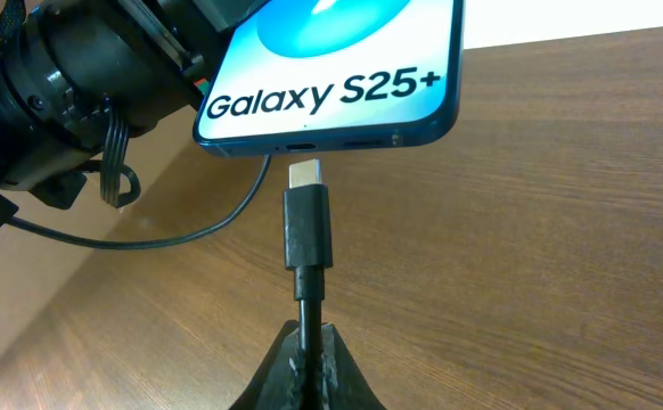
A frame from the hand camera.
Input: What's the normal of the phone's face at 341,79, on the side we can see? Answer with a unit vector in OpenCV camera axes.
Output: [-0.36, -0.40, -0.84]
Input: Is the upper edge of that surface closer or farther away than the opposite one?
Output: Farther away
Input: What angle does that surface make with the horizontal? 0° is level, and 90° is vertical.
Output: 16 degrees
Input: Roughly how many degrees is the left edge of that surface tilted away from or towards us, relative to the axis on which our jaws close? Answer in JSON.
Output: {"direction": "away", "degrees": 23}
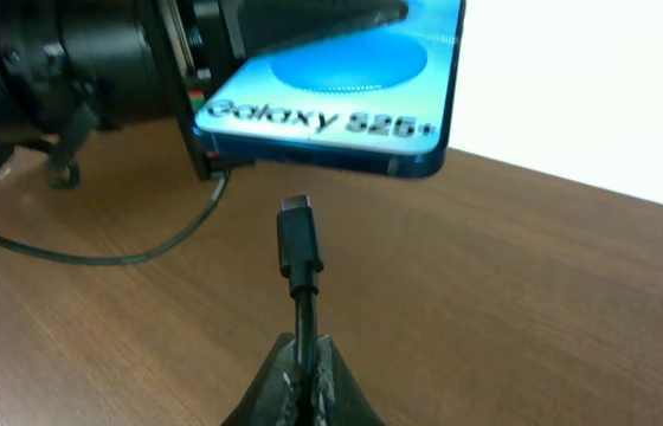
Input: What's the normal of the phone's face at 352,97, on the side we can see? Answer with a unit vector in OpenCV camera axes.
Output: [-0.05, -0.67, -0.74]
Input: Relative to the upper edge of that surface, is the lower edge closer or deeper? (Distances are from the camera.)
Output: Closer
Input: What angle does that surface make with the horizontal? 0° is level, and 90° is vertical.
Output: 6 degrees
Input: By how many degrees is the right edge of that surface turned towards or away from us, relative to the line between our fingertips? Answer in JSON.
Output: {"direction": "towards", "degrees": 5}
